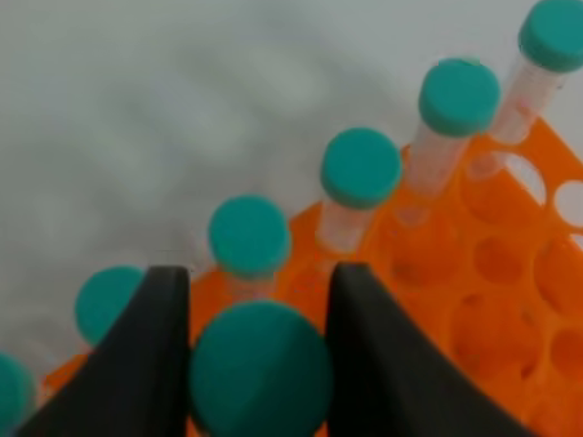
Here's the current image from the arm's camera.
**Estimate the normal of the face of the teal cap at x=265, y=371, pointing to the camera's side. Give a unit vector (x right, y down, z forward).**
x=0.05, y=-0.36, z=-0.93

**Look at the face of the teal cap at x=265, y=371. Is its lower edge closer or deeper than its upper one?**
closer

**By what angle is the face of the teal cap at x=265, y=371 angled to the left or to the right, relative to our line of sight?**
to the right by 1°

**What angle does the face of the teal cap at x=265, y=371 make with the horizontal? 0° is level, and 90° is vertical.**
1°

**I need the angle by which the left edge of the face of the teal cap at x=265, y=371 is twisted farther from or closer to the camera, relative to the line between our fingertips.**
0°

